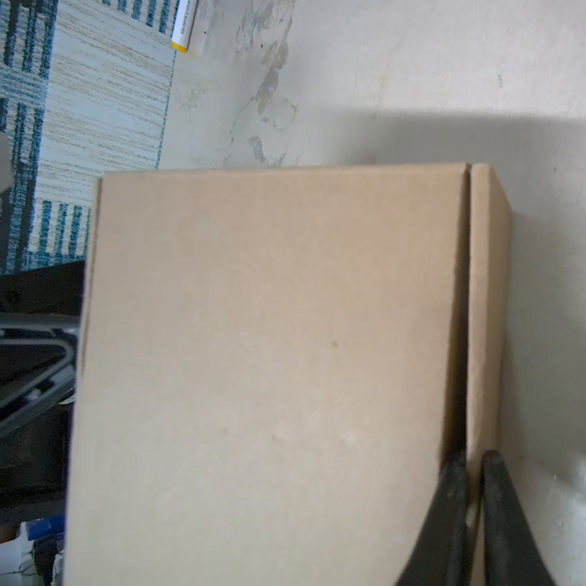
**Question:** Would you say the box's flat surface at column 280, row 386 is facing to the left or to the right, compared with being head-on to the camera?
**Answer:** left

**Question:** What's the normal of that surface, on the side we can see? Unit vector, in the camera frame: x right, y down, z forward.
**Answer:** x=-0.67, y=-0.05, z=-0.74

